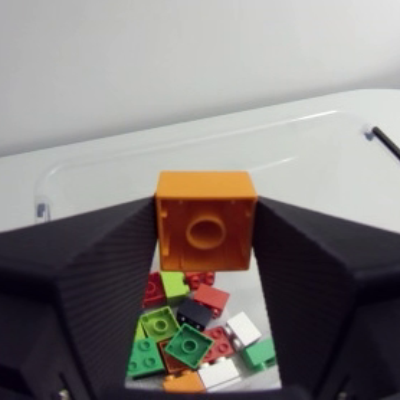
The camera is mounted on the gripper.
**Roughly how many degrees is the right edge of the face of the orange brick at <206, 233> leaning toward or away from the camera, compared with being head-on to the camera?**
0 deg

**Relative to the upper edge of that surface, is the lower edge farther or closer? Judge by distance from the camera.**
farther

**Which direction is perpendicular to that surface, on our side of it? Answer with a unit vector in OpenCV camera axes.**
x=-0.01, y=0.44, z=-0.90

